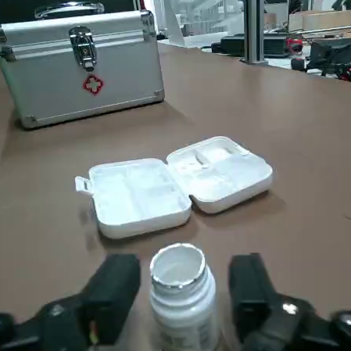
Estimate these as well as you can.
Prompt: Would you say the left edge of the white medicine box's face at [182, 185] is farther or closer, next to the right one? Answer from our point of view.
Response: farther

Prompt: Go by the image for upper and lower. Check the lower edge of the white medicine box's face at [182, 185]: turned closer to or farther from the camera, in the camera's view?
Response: closer

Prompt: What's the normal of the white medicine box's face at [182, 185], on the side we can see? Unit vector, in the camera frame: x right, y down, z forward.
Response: x=-0.18, y=-0.87, z=-0.47

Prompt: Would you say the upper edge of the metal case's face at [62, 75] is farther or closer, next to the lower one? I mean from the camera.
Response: closer

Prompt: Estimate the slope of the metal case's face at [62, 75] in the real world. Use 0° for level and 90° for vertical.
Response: 90 deg

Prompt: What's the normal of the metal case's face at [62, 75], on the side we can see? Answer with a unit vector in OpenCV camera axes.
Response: x=0.35, y=0.42, z=-0.84

